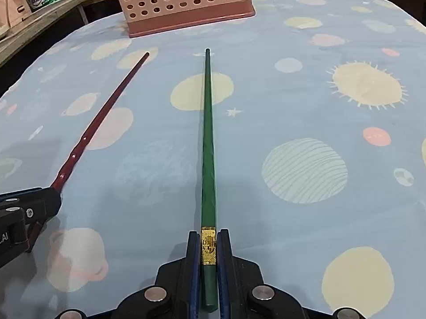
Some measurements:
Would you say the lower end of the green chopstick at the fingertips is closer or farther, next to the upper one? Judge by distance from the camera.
closer
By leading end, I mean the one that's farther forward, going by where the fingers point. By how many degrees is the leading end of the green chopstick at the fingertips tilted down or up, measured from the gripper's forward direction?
34 degrees up
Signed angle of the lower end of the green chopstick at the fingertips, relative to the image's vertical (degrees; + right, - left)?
0
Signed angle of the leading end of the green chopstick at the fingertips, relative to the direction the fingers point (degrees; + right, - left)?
-1
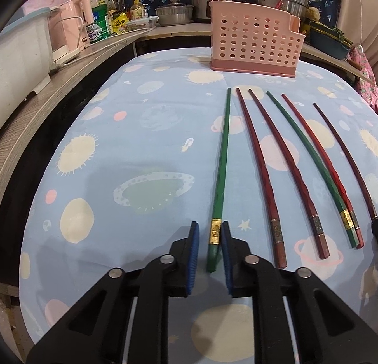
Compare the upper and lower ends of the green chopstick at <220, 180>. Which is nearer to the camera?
lower
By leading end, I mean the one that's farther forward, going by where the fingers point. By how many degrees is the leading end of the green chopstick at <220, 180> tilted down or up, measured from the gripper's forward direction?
44 degrees up
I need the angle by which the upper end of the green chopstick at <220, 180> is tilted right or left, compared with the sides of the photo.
6 degrees right
